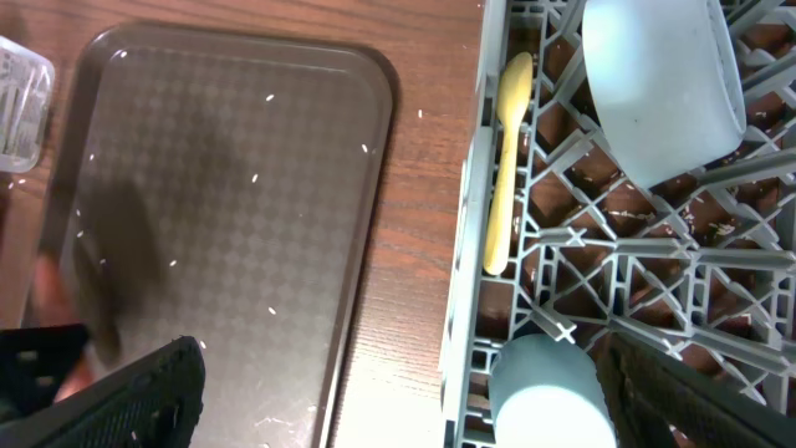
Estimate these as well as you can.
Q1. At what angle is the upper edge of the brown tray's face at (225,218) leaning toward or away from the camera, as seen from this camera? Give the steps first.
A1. Normal (right, down, forward): [-0.15, -0.06, -0.99]
Result: Away by 5 degrees.

